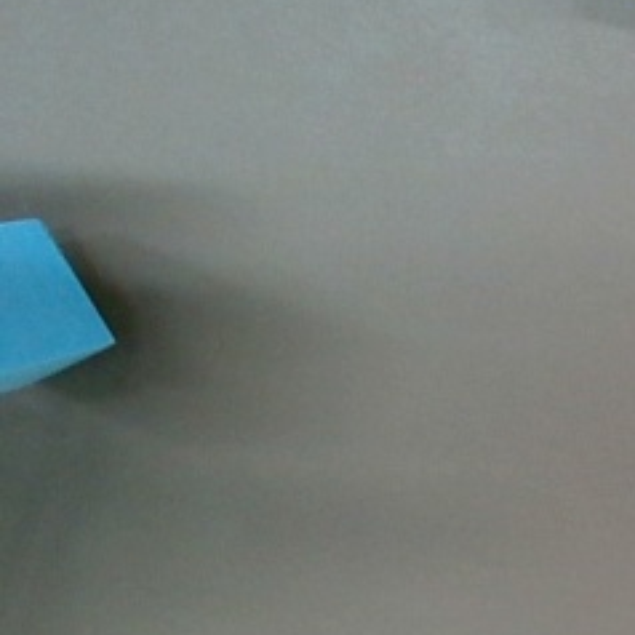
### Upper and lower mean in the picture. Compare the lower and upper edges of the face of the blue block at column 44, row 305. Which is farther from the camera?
upper

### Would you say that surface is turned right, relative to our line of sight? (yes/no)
yes

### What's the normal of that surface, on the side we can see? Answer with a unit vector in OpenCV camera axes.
(0.70, -0.36, -0.61)

